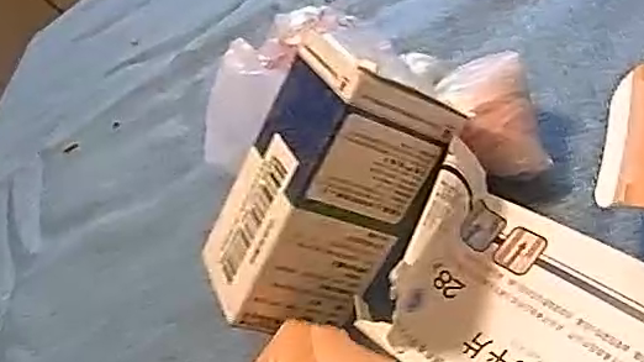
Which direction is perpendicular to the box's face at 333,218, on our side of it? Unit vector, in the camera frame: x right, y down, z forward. x=0.25, y=0.43, z=-0.87
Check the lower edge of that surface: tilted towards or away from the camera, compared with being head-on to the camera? Away.
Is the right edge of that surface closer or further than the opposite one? Further.
